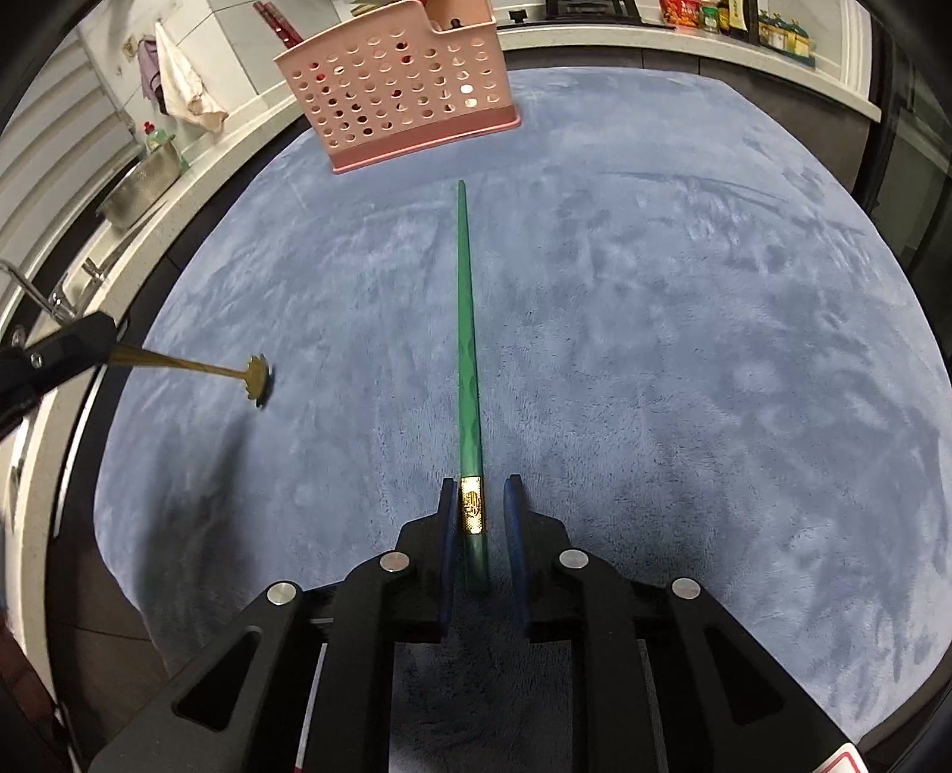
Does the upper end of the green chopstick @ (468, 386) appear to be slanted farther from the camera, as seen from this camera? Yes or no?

yes

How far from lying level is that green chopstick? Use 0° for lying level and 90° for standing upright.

1 degree

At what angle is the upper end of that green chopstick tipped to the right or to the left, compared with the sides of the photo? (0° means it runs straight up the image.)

left by 2 degrees

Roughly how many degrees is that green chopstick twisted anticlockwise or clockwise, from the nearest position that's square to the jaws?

anticlockwise by 4 degrees

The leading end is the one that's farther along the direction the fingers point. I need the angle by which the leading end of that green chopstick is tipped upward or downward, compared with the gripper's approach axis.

up by 47 degrees

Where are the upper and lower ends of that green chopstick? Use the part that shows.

(461, 180) and (477, 593)

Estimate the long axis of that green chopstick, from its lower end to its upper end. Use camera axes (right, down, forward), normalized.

x=-0.04, y=-0.86, z=0.51

